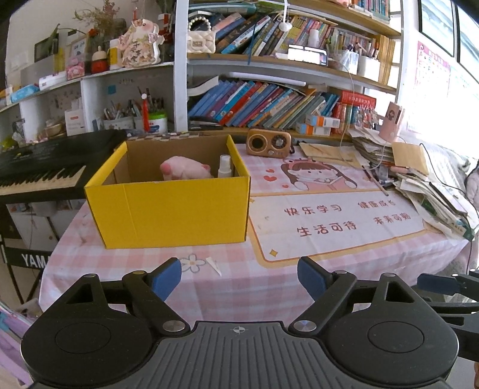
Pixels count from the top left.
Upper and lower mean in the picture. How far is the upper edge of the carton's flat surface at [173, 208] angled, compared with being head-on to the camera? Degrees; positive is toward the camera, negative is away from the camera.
35
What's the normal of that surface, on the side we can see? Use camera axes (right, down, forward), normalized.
(0.17, 0.52, -0.84)
